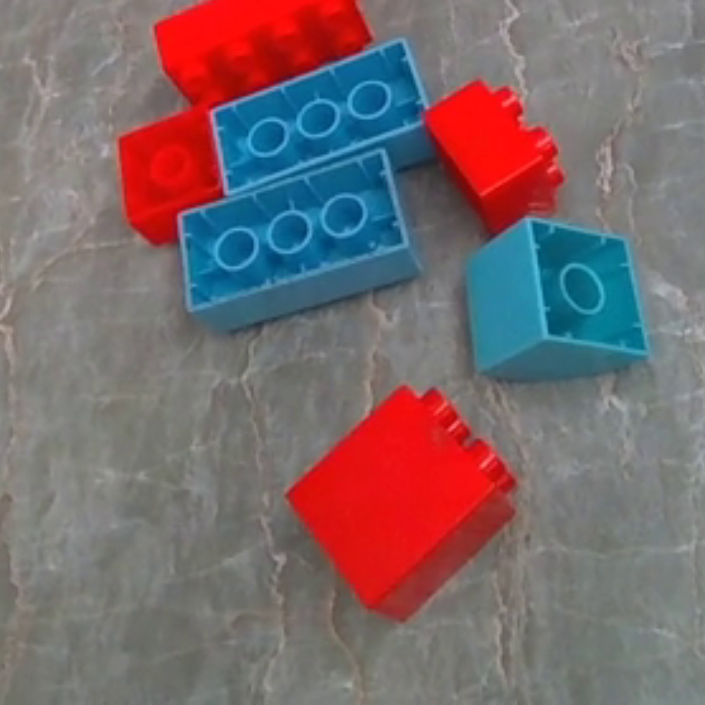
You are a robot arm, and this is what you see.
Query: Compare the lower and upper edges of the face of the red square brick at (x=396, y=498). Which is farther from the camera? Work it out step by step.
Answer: Normal (right, down, forward): (-0.27, -0.29, -0.92)
Result: upper
